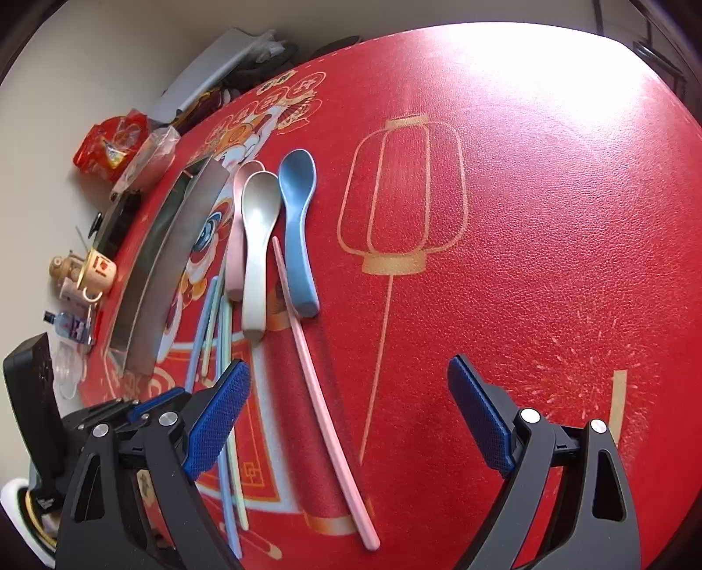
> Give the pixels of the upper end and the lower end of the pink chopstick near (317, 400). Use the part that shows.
(274, 241) and (375, 550)
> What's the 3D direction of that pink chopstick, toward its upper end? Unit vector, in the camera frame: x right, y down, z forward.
[-0.33, -0.78, 0.54]
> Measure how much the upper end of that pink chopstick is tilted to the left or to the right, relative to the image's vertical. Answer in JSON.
{"direction": "left", "degrees": 18}
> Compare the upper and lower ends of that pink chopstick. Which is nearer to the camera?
the lower end
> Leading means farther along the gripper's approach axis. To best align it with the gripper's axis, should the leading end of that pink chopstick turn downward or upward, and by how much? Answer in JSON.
{"turn": "down", "degrees": 42}
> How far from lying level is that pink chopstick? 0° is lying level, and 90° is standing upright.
1 degree
